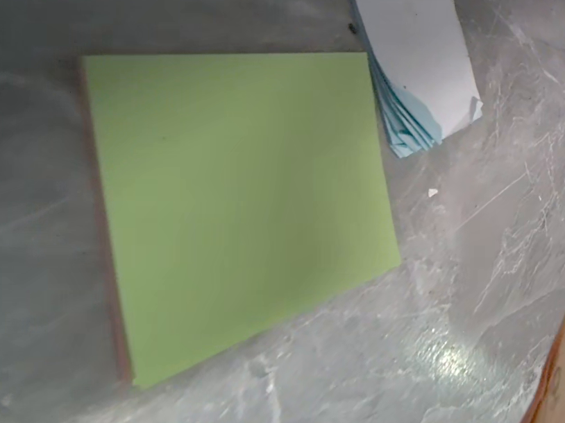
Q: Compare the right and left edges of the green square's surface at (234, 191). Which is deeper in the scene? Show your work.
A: Normal (right, down, forward): x=0.57, y=0.14, z=-0.81
Result: the right edge
